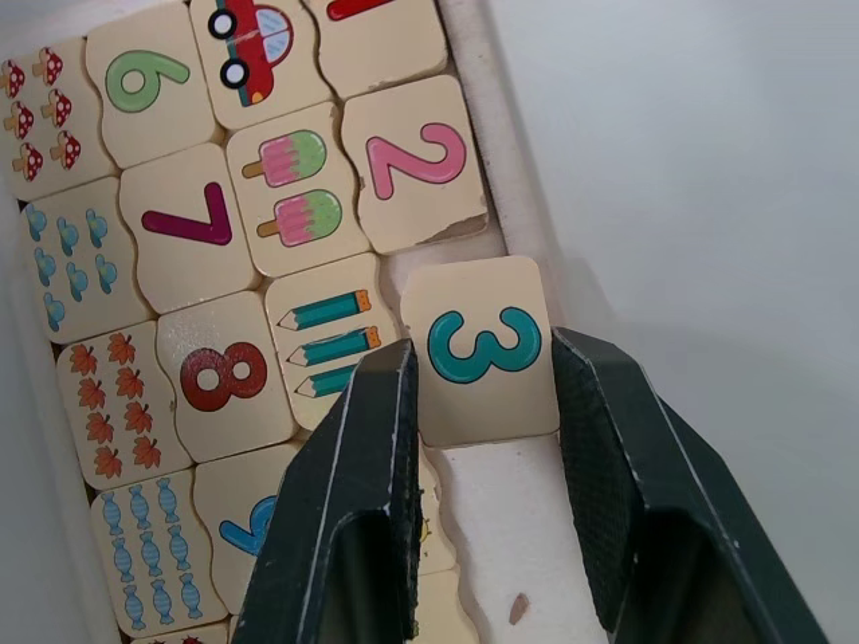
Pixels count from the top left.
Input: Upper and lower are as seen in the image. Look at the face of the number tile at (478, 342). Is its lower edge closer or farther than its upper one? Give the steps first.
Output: Normal (right, down, forward): x=-0.13, y=-0.31, z=-0.94
Result: Closer.
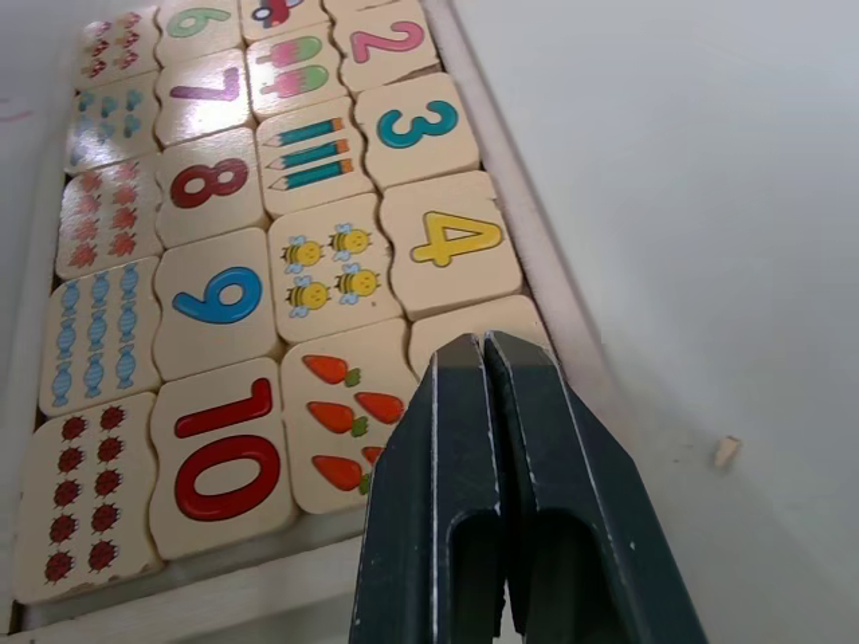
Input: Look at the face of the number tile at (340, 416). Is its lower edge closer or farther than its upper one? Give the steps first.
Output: Normal (right, down, forward): x=-0.10, y=-0.44, z=-0.89
Result: Closer.
